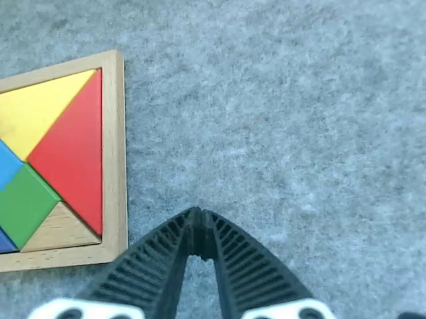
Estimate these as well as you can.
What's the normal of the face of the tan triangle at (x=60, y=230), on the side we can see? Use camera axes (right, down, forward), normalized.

(-0.25, -0.19, -0.95)

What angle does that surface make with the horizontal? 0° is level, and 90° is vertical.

3 degrees

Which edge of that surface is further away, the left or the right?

the left edge

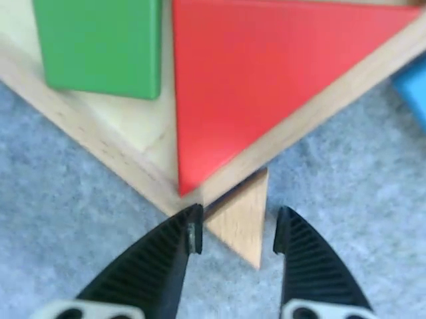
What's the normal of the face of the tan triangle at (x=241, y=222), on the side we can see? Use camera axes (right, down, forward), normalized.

(-0.06, 0.47, -0.88)

